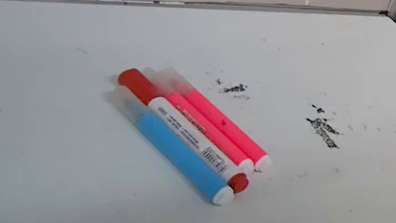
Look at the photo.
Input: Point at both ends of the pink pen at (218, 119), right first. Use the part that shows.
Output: (270, 165) and (160, 68)
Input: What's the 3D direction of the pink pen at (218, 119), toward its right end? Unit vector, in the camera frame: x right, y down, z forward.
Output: x=0.55, y=0.55, z=-0.63
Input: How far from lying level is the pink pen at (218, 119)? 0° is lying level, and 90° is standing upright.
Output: 1°.
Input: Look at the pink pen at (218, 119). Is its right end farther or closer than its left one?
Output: Closer.
